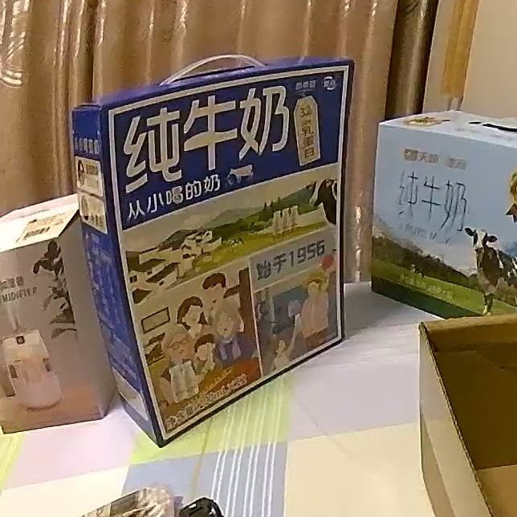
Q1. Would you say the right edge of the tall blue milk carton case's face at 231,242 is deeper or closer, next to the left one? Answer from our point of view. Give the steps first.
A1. Normal (right, down, forward): x=0.53, y=0.24, z=-0.81
Result: deeper

